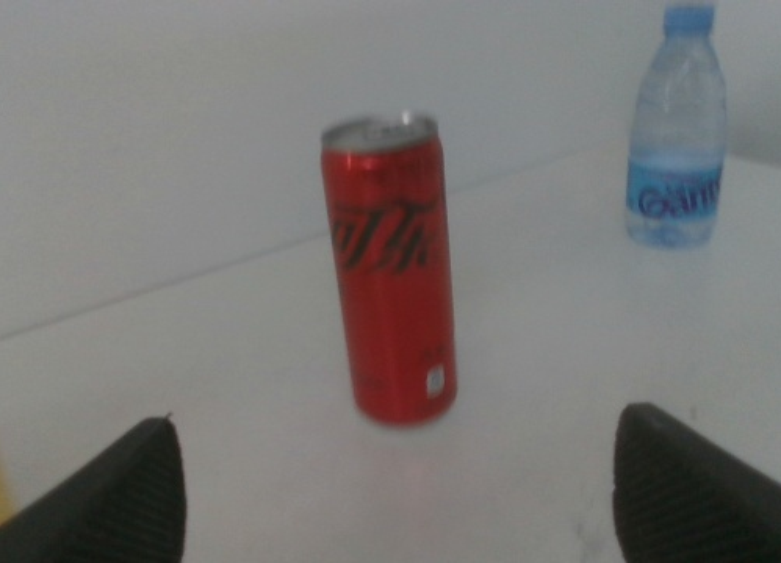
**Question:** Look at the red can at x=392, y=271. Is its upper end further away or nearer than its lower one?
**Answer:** nearer

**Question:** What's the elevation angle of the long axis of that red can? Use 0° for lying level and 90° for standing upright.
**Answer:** 85°

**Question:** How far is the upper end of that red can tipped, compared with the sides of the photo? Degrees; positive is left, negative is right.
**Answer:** 5

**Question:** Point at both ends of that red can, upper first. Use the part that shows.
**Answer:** x=379, y=117 and x=406, y=424

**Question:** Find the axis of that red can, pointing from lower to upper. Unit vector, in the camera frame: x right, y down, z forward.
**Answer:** [-0.08, -0.85, -0.52]

